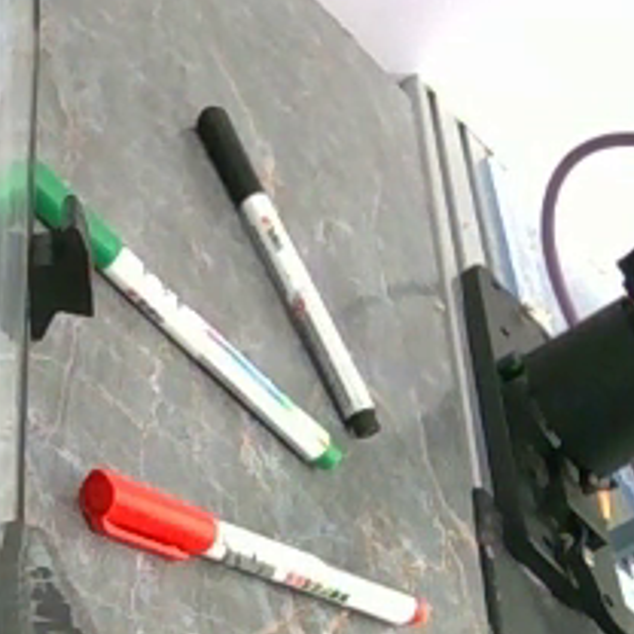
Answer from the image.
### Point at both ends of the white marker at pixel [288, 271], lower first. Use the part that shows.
[371, 433] and [205, 110]

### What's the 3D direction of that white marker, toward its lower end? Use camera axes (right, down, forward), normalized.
[0.42, 0.83, -0.36]

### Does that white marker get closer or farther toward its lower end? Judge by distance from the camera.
closer

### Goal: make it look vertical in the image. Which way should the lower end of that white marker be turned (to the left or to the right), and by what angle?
turn it 27 deg left

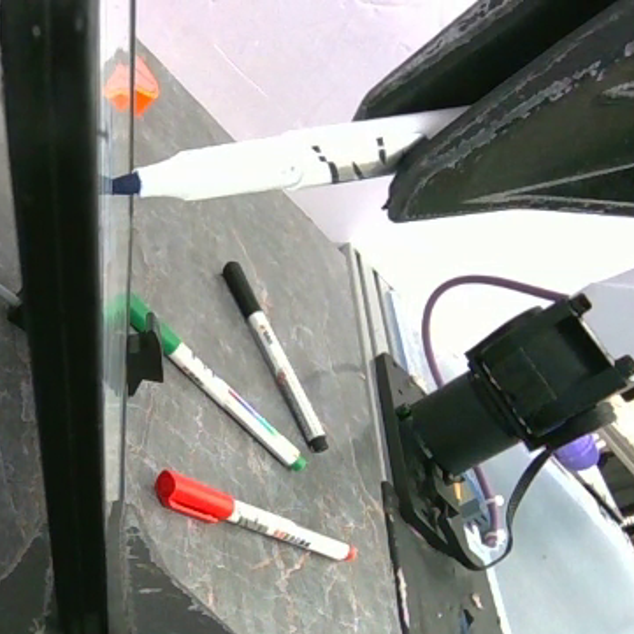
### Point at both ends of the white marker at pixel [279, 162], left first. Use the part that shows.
[111, 193] and [467, 127]

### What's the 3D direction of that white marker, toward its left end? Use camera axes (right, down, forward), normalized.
[-0.84, 0.20, -0.50]

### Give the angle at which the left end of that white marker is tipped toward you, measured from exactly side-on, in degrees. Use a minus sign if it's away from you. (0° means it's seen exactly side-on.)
31

